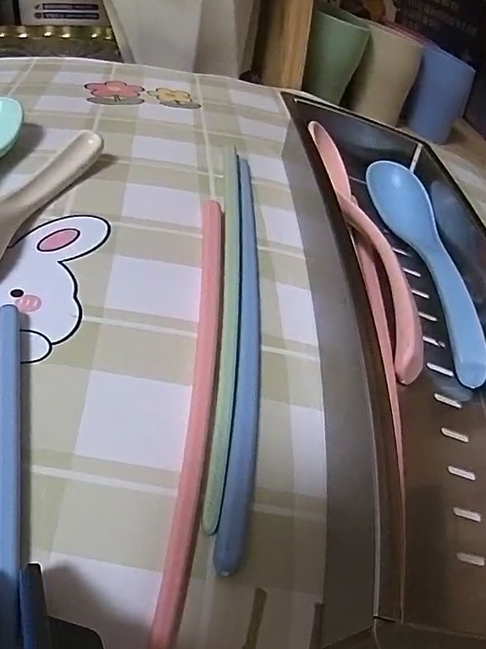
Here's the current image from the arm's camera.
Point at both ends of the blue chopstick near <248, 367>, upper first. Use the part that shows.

<243, 158> and <227, 576>

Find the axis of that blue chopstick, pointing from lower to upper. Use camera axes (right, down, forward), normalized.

x=0.04, y=-0.68, z=0.74

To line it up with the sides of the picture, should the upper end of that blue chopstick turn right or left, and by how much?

turn it left by 2°

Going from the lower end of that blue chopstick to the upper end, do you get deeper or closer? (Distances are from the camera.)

deeper

